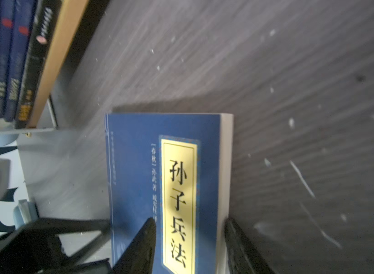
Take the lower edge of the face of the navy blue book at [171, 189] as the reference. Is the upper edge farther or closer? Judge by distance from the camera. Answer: Closer
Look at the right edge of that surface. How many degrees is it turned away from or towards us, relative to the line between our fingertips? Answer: Towards by 37°
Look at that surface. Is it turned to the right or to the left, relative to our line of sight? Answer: Left
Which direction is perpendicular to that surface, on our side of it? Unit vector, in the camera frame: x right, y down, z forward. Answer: x=-0.61, y=0.10, z=-0.79
